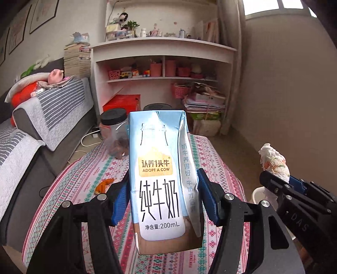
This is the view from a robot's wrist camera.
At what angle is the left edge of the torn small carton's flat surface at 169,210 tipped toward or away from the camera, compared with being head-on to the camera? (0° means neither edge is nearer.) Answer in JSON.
{"direction": "toward", "degrees": 7}
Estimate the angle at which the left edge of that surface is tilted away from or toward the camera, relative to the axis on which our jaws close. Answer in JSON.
{"direction": "toward", "degrees": 5}
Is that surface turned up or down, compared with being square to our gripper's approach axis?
up
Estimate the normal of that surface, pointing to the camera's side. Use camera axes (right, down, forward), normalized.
(0.12, -0.47, -0.88)
